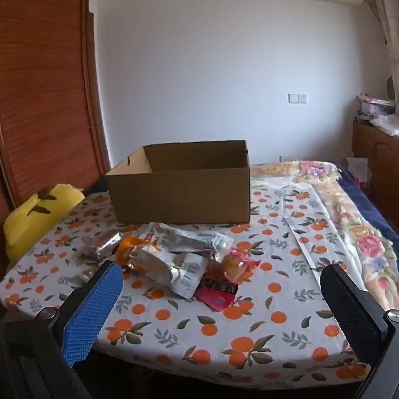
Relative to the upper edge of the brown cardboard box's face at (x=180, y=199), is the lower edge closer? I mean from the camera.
no
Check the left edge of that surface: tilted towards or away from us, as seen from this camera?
away from us
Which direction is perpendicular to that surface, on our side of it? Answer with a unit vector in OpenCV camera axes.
x=-0.13, y=0.49, z=-0.86
